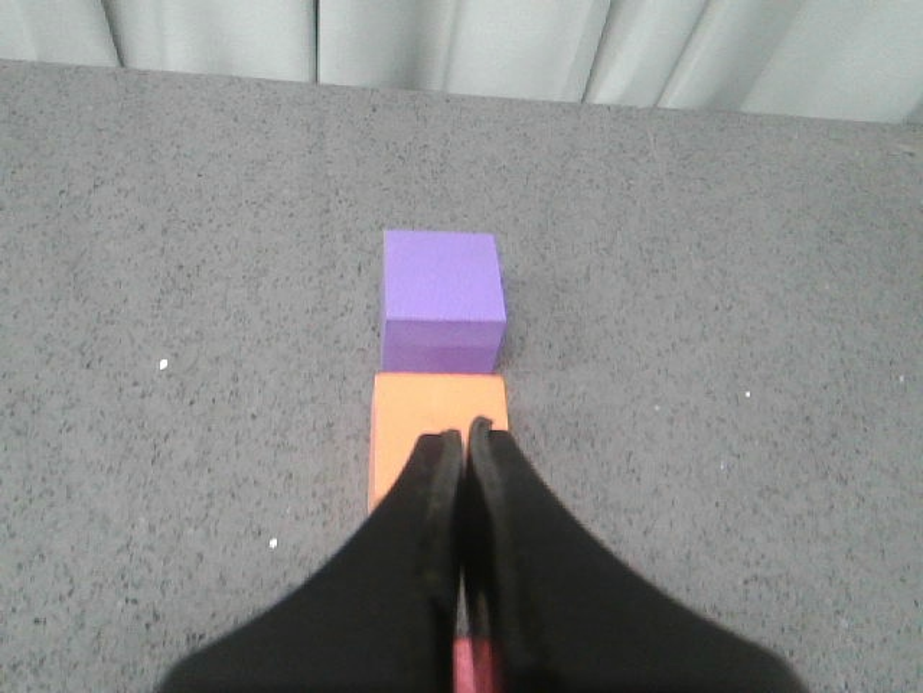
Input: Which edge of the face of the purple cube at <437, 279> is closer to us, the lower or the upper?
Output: The lower edge.
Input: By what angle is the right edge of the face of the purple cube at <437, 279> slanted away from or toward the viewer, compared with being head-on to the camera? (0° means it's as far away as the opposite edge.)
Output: Away from the viewer by 6 degrees.
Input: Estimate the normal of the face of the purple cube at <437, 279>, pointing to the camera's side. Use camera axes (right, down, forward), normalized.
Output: [0.11, -0.57, -0.81]
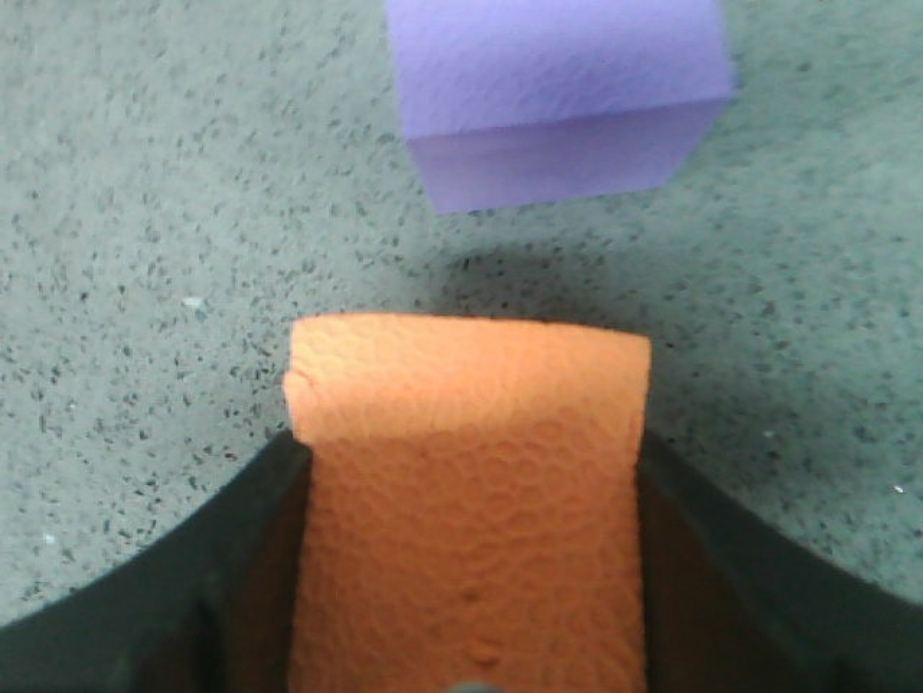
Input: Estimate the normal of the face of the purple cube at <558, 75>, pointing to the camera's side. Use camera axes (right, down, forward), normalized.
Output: [-0.07, -0.06, -1.00]
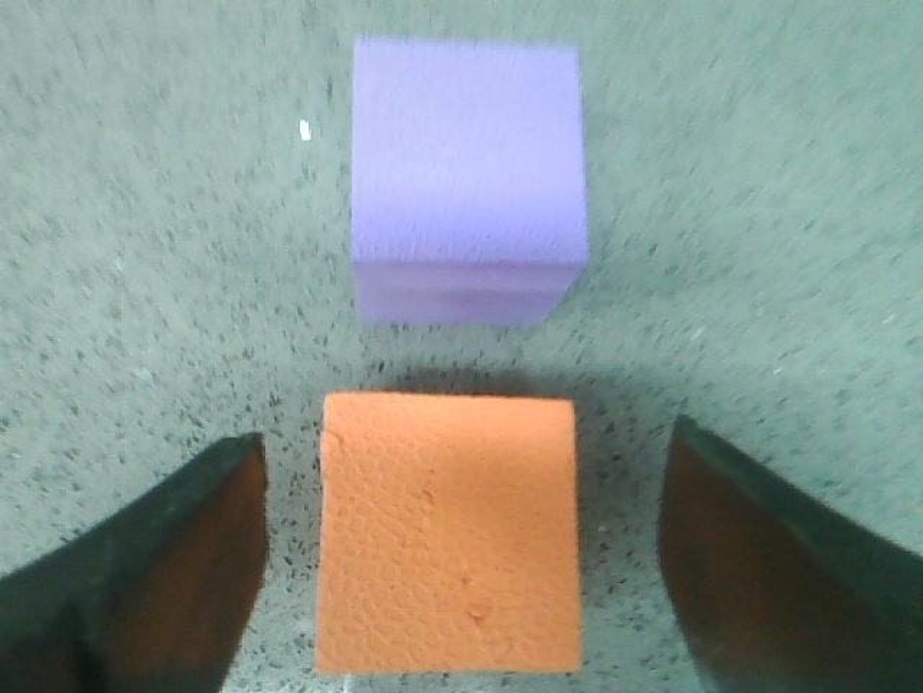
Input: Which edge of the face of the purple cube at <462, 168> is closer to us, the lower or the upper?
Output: The lower edge.
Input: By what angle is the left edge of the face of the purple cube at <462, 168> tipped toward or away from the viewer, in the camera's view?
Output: Toward the viewer by 5 degrees.
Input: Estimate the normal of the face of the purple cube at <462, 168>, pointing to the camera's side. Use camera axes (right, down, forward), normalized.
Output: [0.07, -0.19, -0.98]
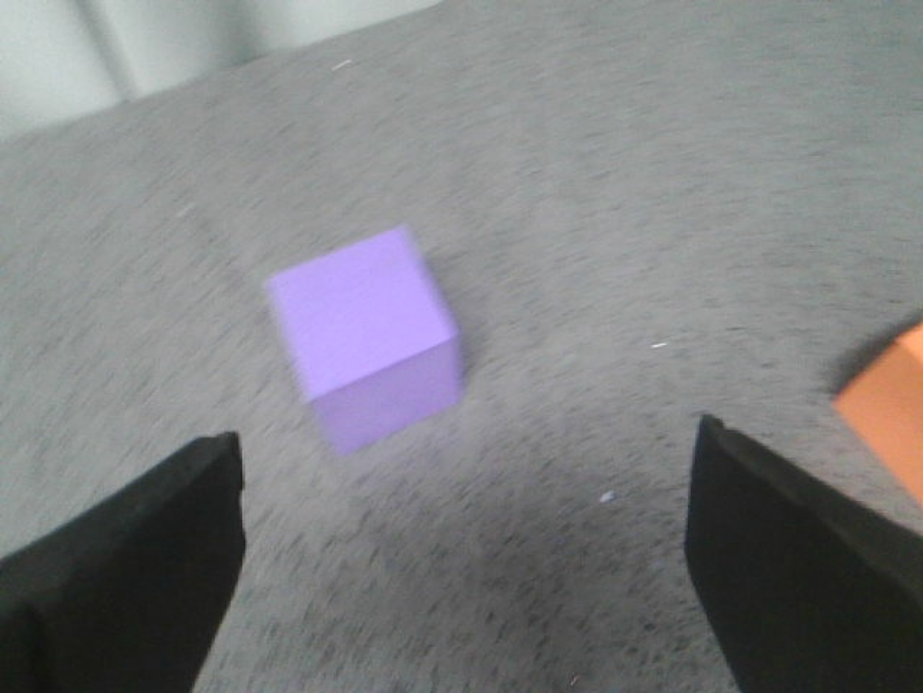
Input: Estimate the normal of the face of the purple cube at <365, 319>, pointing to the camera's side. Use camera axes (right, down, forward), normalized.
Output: [-0.07, -0.47, -0.88]
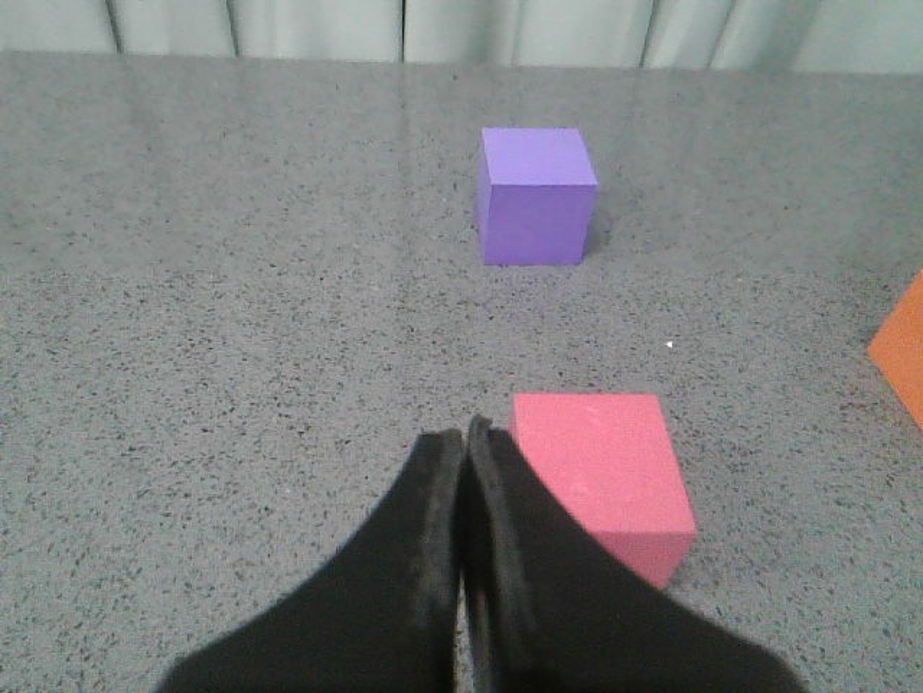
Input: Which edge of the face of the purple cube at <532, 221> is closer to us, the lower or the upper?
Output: The upper edge.
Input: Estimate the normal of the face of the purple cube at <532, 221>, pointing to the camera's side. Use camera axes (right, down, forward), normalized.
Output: [0.05, 0.74, -0.67]
